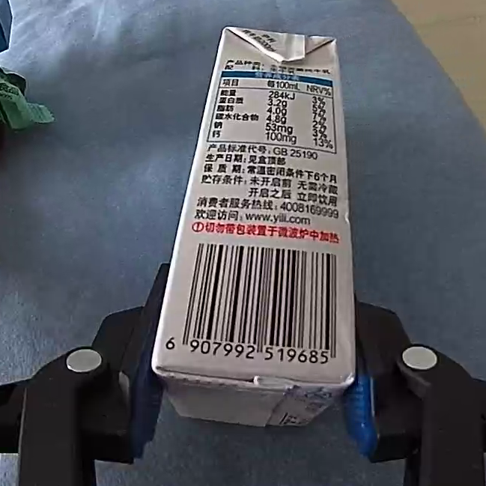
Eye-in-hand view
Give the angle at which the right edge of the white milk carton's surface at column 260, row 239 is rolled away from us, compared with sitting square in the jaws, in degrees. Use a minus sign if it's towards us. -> 3
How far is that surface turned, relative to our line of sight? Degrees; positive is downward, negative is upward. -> -31
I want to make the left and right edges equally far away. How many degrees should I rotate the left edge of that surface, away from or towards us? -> Turn it away from us by 6°.
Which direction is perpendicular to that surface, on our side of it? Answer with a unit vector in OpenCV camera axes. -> [0.05, -0.50, -0.86]
